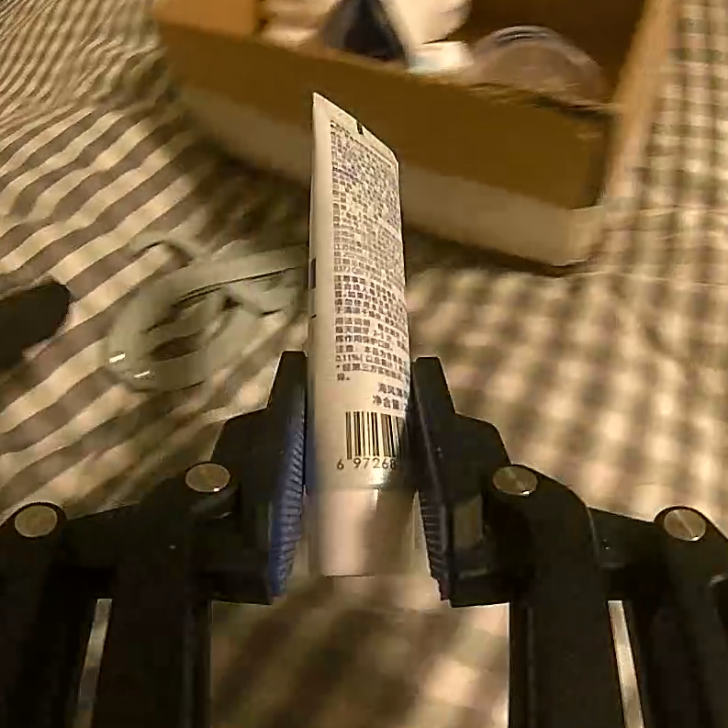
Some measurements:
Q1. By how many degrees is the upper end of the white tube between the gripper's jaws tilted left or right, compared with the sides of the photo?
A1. 1° left

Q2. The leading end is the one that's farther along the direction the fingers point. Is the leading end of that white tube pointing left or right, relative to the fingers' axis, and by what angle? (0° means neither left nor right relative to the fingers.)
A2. 2° left

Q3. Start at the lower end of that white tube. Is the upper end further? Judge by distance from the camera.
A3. yes

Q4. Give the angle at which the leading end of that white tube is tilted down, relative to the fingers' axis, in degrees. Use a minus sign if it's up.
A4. -36

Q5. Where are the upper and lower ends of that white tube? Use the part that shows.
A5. (352, 93) and (362, 575)

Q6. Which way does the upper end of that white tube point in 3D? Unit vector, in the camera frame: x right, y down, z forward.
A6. x=-0.03, y=-0.91, z=0.42

